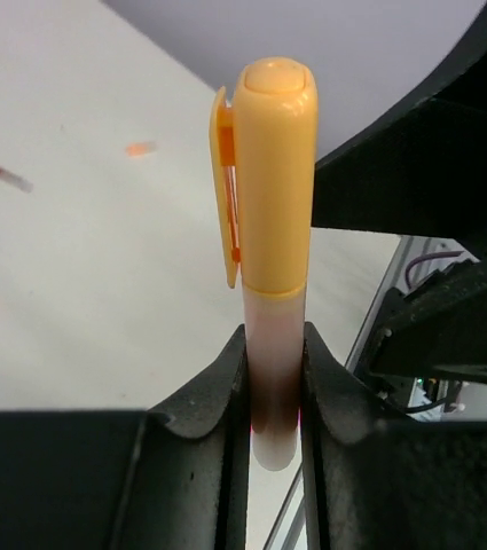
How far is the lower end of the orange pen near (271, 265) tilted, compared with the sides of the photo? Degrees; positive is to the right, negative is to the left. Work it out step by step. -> Ends: lower (278, 469); upper (265, 58)
Result: 2
